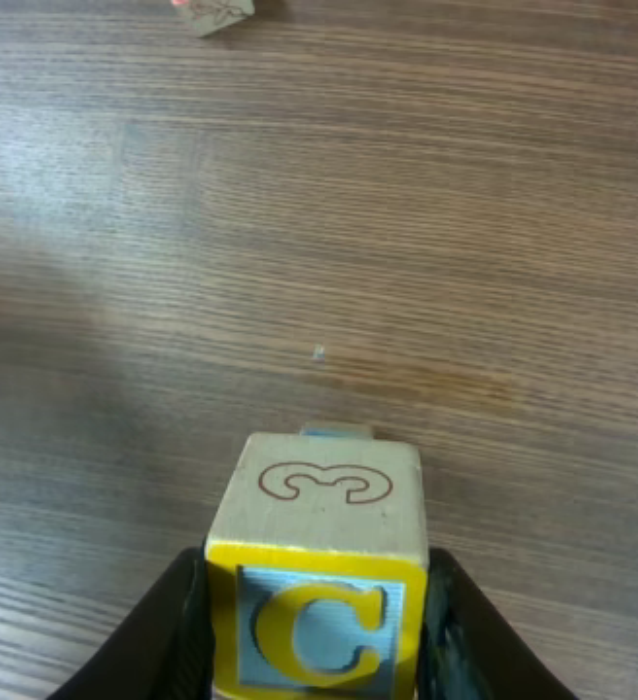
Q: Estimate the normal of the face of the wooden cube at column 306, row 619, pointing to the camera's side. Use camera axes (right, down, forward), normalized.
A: x=-0.09, y=0.26, z=-0.96
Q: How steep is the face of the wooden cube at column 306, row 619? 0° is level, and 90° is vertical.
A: 13°.
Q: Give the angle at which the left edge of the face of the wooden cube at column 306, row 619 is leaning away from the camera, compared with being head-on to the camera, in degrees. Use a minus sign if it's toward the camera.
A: 8
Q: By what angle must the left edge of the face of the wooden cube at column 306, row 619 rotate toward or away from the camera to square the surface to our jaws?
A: Turn it 5° toward the camera.
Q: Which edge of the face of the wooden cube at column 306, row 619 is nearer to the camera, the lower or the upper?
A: Upper.
